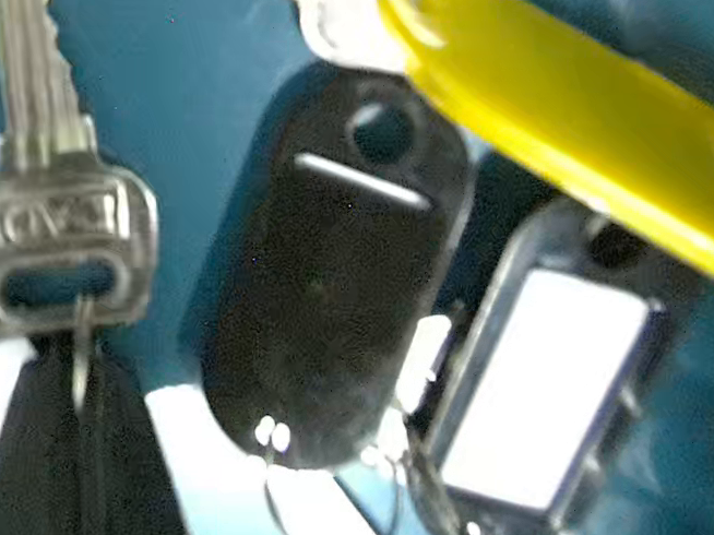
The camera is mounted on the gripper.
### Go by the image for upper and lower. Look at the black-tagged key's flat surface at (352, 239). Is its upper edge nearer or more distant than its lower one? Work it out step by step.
Normal (right, down, forward): [0.26, 0.36, -0.90]
Result: Nearer.

